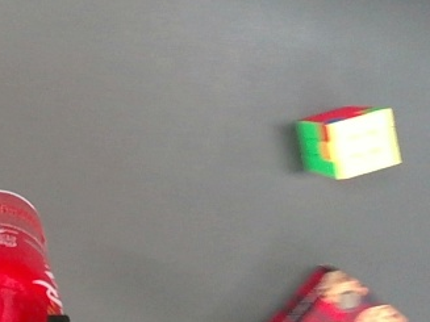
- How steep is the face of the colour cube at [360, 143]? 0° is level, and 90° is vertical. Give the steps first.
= Normal (right, down, forward): (0.36, 0.14, -0.92)
Up: (0.37, 0.16, -0.92)
Result: 1°
